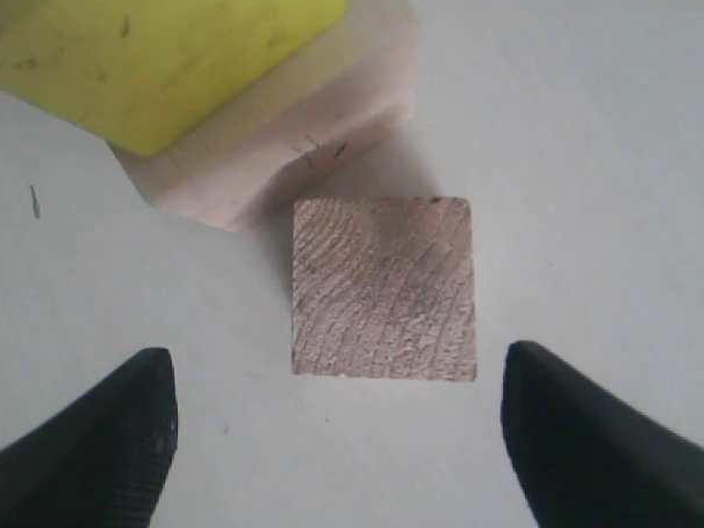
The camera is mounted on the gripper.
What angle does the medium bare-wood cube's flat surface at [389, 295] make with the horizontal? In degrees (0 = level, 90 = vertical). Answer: 0 degrees
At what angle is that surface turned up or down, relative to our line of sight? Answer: 1 degree up
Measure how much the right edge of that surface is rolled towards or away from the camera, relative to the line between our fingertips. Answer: 9 degrees towards
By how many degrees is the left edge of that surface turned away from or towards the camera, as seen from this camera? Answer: 2 degrees away
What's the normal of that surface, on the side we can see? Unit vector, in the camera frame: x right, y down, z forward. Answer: x=-0.09, y=-0.07, z=-0.99
